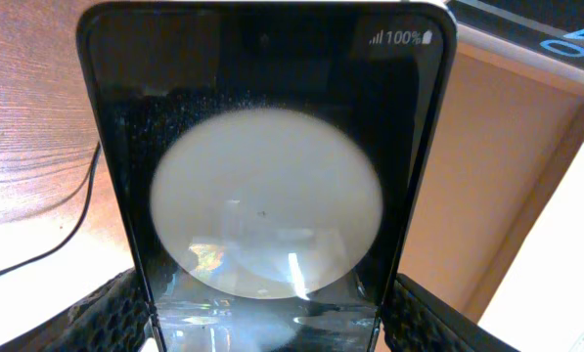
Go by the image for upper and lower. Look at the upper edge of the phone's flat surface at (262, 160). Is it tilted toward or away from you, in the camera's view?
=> Toward me
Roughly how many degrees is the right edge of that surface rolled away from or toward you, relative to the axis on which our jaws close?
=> 0 degrees
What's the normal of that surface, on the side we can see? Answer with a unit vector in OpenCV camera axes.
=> (0.06, 0.43, -0.90)
